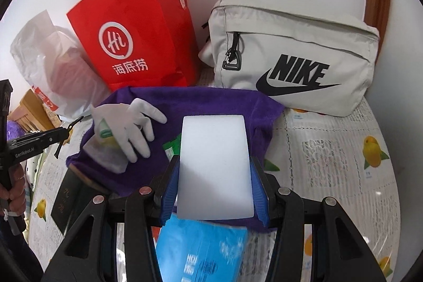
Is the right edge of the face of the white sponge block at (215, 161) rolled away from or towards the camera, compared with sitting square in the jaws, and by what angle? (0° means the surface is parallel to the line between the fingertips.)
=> 4° away.
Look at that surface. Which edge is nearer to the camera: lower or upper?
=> Lower.
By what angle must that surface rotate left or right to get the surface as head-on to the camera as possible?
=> Turn it 5° left.
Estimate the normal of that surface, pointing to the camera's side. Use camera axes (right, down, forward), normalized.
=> [0.06, -0.43, -0.90]
